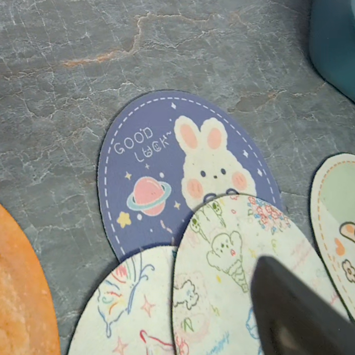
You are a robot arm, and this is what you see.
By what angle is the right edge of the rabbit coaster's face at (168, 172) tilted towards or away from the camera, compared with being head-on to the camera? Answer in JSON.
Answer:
{"direction": "away", "degrees": 35}
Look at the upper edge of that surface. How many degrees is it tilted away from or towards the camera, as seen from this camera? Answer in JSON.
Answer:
{"direction": "away", "degrees": 16}
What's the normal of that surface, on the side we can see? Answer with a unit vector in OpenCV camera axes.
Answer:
[0.58, -0.23, -0.78]
